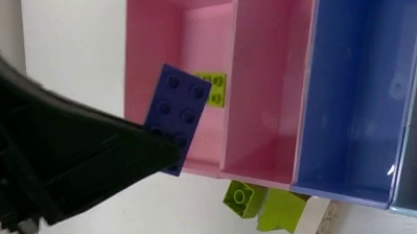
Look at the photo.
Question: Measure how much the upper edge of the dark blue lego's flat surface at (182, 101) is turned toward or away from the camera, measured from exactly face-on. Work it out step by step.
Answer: Normal (right, down, forward): (0.19, 0.13, -0.97)
Result: 5 degrees toward the camera

